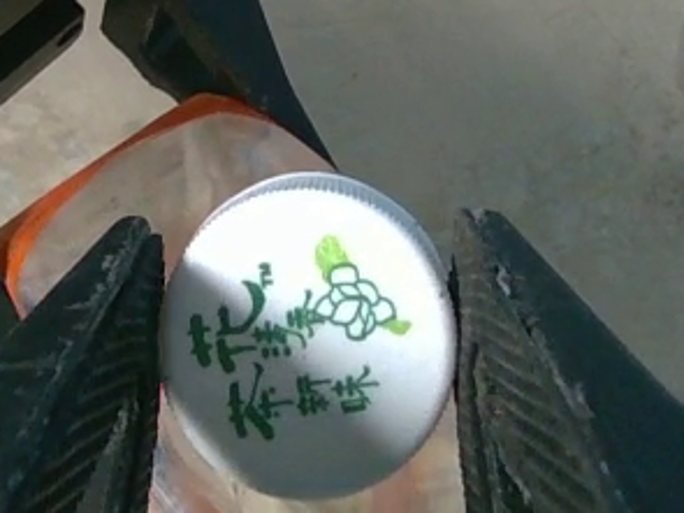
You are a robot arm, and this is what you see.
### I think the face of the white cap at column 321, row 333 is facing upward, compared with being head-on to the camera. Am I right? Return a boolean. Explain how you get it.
Normal (right, down, forward): [0.01, 0.19, -0.98]
Result: false

